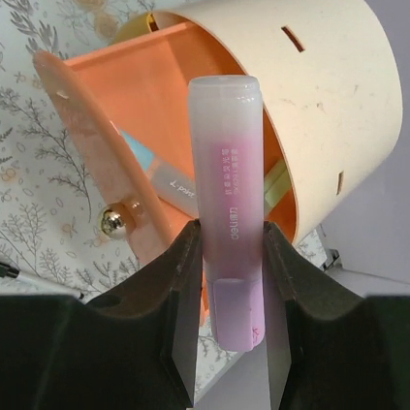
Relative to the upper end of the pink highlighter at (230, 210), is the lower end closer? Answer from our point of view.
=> no
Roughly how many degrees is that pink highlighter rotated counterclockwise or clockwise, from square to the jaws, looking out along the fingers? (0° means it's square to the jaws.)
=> 2° counterclockwise
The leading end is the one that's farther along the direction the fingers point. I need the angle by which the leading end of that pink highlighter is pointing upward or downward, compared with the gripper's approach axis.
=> 65° upward
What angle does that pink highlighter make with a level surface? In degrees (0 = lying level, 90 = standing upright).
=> 16°
